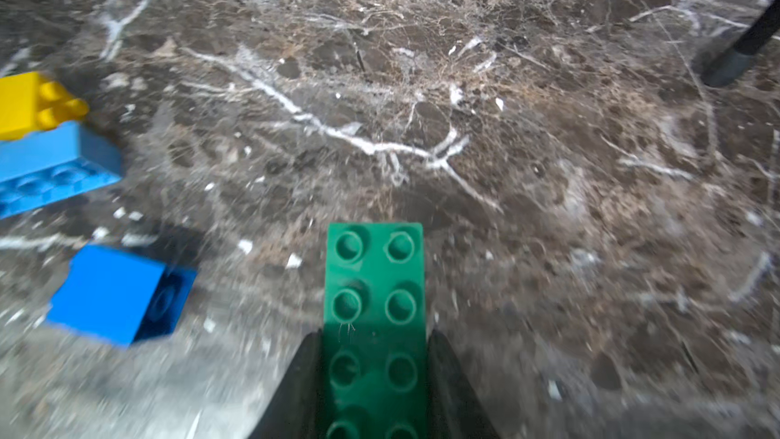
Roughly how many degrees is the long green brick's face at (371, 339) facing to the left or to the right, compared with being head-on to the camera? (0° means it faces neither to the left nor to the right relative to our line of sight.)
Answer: 0 deg.
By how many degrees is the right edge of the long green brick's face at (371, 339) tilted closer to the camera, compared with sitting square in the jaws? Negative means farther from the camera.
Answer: 0
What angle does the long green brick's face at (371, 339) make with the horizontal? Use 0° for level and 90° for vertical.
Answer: 4 deg.
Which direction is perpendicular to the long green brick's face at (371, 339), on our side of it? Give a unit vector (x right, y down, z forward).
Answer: [0.05, -0.21, -0.98]
